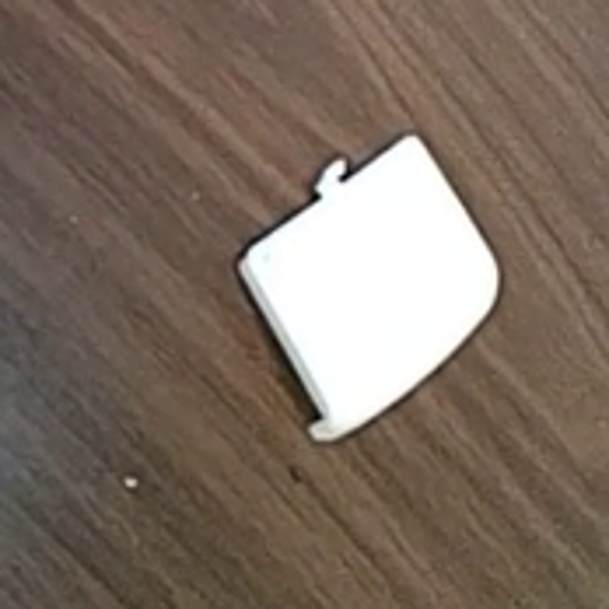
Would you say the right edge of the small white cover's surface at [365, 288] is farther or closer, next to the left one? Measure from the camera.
Farther

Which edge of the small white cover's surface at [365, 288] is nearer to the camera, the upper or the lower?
Lower

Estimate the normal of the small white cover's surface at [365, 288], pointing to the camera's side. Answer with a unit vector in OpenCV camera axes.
[0.56, -0.28, -0.78]

